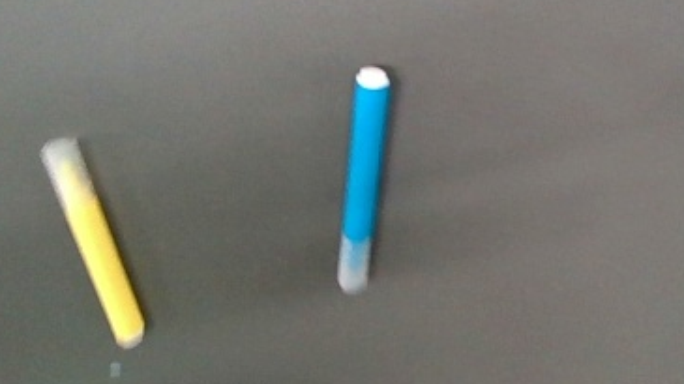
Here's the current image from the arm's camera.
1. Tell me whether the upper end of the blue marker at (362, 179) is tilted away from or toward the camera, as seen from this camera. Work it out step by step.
Ends: upper (375, 66); lower (350, 293)
Axis, lower to upper (right, down, forward): x=0.07, y=-0.82, z=-0.57
Result: Toward.
